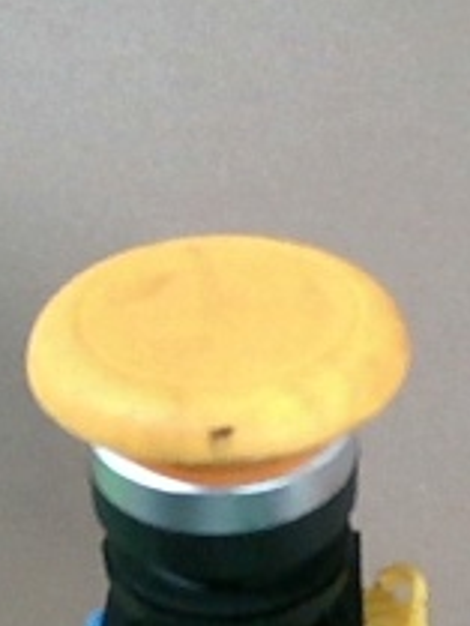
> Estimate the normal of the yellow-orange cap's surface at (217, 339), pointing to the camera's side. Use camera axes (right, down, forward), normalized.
[-0.05, -0.85, -0.53]
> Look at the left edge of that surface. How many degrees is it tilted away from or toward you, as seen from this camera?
6 deg away
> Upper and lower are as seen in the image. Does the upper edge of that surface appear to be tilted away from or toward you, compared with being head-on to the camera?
away
